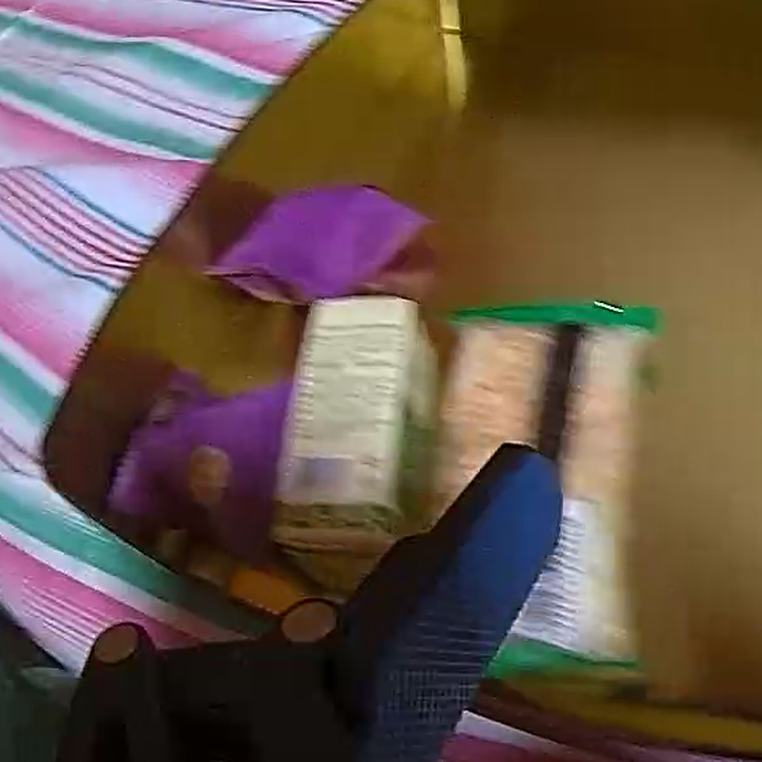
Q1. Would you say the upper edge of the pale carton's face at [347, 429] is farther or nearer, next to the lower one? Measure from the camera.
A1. farther

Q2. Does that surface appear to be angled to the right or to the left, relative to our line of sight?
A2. left

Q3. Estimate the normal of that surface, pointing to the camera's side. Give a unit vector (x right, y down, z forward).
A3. (-0.29, -0.56, -0.77)

